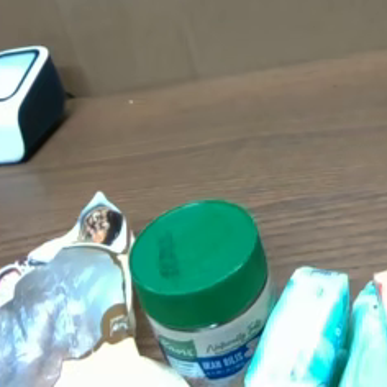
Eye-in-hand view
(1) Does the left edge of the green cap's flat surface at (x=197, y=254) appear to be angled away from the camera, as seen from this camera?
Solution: yes
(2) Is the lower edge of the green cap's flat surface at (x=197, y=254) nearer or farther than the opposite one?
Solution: nearer
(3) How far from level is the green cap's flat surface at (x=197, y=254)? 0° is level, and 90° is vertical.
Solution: 1°
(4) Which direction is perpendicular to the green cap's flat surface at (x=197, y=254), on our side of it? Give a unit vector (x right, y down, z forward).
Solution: (-0.28, -0.77, -0.57)
